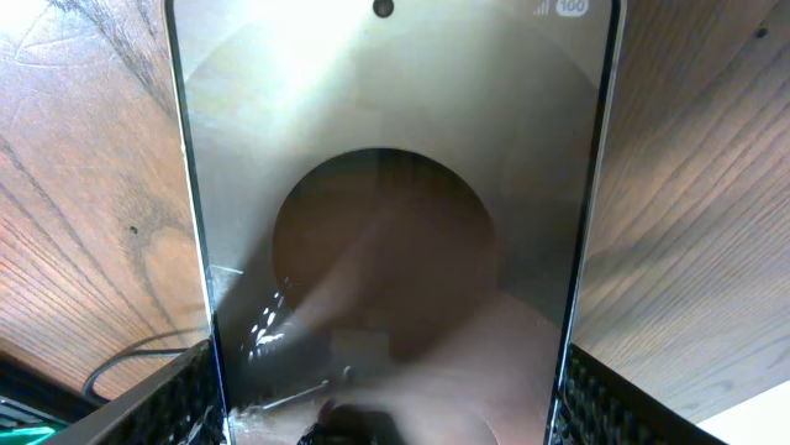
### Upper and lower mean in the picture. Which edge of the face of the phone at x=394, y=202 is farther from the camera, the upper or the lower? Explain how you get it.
Normal (right, down, forward): (-0.03, 0.30, -0.95)
Result: the lower edge

